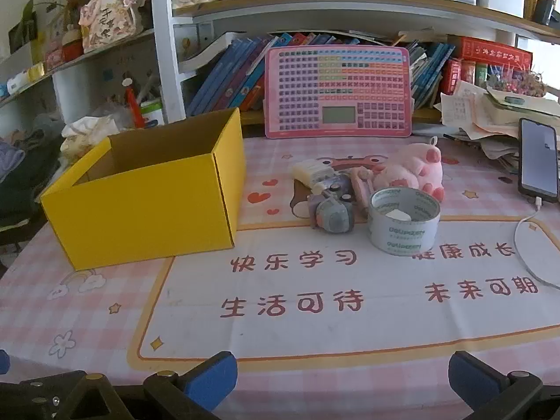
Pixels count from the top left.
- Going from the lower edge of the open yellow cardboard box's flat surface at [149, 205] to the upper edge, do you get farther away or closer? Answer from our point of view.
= Closer.
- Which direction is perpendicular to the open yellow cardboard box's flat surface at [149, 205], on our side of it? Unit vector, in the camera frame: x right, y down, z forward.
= [0.04, 0.51, -0.86]
